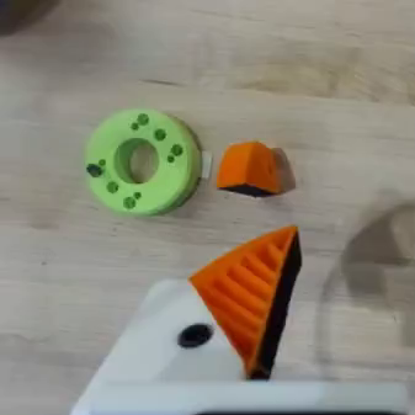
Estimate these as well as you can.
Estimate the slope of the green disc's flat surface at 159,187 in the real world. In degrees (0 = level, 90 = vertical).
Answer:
1 deg
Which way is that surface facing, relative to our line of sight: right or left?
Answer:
left
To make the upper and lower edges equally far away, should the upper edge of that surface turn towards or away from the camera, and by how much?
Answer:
turn it towards the camera by 6 deg
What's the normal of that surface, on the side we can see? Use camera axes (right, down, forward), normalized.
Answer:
(-0.41, -0.05, -0.91)
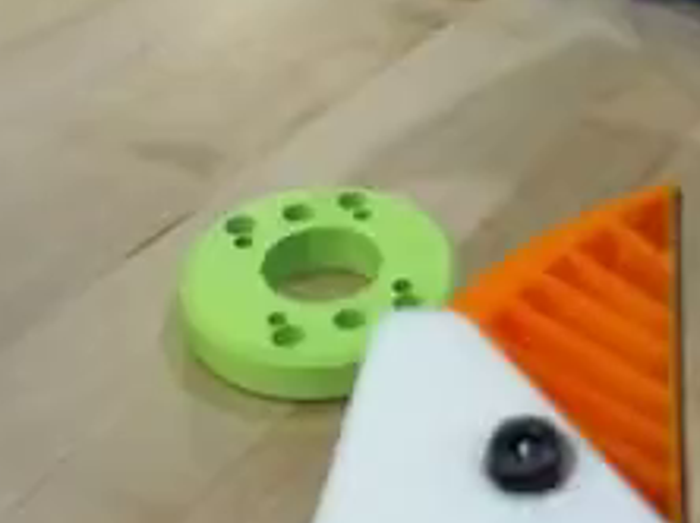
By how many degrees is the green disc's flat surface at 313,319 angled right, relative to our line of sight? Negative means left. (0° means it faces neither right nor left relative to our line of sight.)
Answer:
-7
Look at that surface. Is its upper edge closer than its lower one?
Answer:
no
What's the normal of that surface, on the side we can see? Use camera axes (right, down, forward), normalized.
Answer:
(-0.06, -0.75, -0.66)
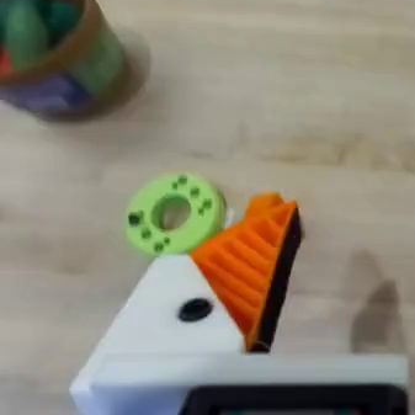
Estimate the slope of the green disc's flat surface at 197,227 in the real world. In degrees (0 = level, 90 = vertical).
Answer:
1 deg
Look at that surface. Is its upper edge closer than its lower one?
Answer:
no
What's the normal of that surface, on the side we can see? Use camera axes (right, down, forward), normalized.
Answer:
(-0.36, -0.35, -0.87)
